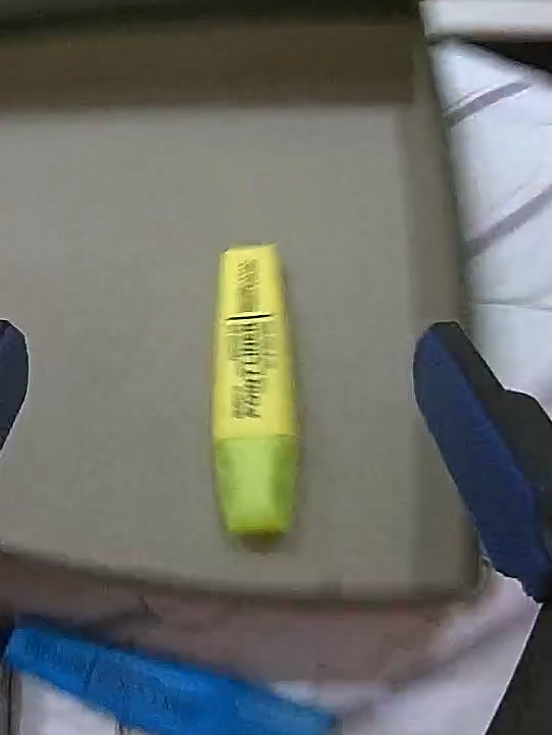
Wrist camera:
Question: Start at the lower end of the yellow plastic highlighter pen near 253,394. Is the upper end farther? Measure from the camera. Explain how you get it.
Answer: Ends: upper 249,245; lower 256,541
Axis, lower to upper (right, down, forward): (-0.05, -0.91, 0.42)
Result: Yes.

